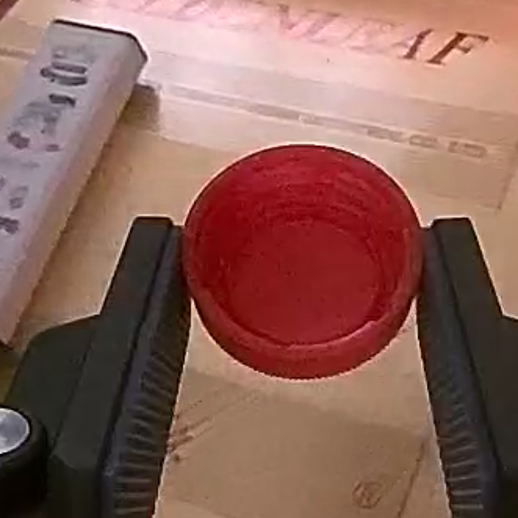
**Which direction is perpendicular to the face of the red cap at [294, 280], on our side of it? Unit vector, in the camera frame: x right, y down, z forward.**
(-0.11, -0.12, -0.99)

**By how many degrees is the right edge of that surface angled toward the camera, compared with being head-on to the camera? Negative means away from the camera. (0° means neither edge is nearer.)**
4

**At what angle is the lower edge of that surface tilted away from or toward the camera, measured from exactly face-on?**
5° toward the camera.

